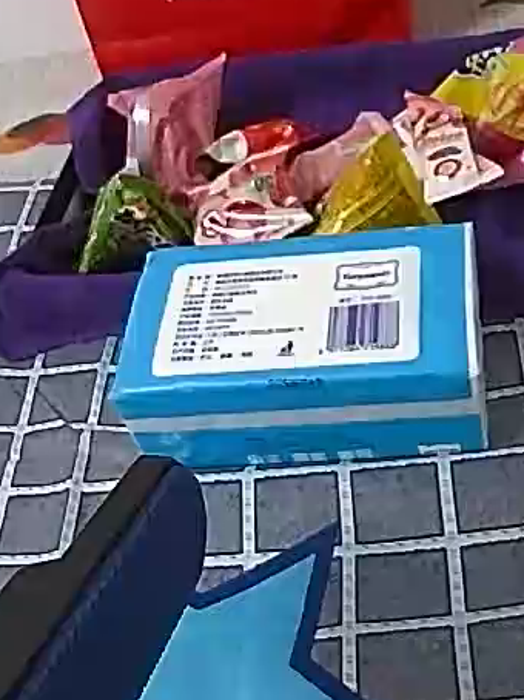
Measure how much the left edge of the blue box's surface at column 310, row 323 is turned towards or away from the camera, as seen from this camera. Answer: 16° away from the camera
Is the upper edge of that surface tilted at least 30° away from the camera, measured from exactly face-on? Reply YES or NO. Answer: YES
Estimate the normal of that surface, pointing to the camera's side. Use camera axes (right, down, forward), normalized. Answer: [-0.26, -0.61, -0.75]
